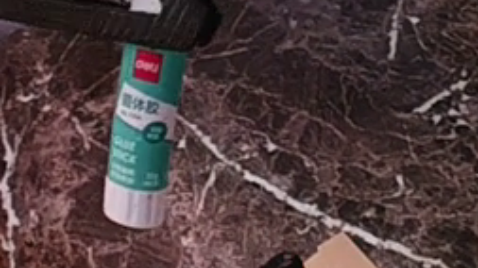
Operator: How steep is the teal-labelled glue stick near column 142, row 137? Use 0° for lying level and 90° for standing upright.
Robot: 45°
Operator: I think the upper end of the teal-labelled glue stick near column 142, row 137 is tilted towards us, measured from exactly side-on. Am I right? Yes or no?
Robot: yes
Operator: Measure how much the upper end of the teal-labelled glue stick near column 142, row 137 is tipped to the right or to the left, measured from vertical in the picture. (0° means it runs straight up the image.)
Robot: 7° right
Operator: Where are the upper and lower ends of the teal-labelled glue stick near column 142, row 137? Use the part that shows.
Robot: column 156, row 48 and column 133, row 228
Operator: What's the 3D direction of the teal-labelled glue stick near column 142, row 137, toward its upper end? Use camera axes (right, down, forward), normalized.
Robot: (0.18, -0.95, -0.25)
